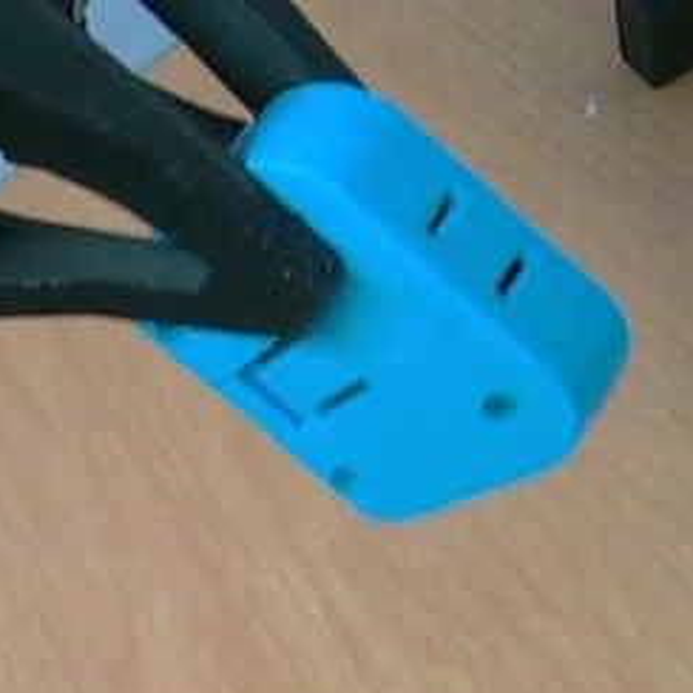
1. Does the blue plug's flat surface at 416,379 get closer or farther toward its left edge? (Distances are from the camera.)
Farther
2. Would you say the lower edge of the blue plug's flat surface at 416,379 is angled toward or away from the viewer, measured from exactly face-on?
Away
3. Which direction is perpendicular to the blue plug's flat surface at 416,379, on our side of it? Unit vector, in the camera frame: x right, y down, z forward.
[-0.36, 0.65, -0.67]
